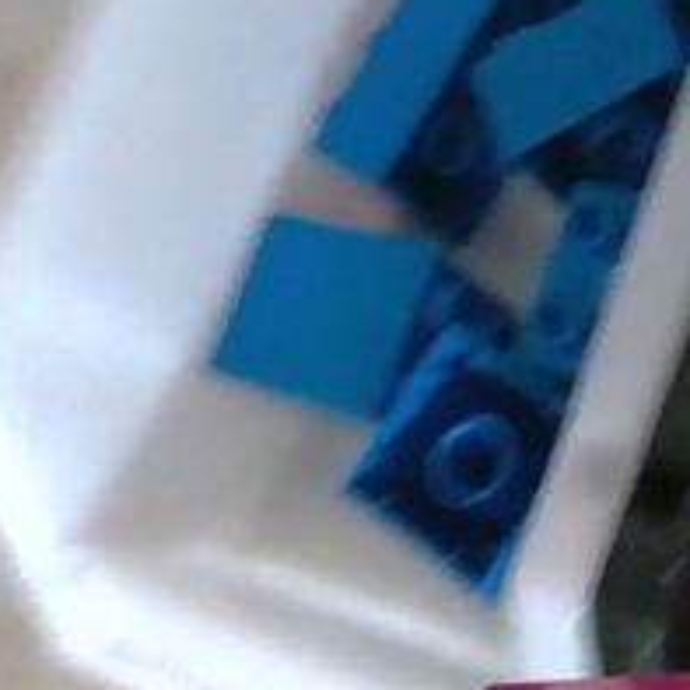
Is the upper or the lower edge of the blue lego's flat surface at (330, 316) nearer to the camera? the lower edge
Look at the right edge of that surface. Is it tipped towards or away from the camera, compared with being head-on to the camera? towards the camera
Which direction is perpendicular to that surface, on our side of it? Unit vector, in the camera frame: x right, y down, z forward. (-0.57, -0.25, -0.78)
